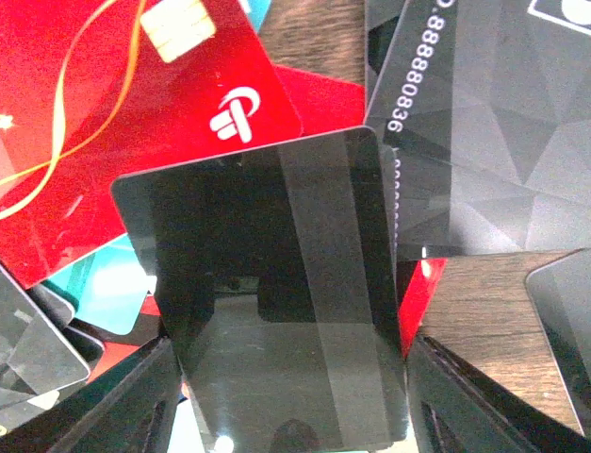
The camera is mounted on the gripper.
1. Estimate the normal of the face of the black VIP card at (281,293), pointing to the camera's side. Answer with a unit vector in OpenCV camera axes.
(0.00, 0.39, -0.92)
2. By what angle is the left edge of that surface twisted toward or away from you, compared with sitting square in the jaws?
0 degrees.
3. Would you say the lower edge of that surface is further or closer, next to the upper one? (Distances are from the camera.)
Further.
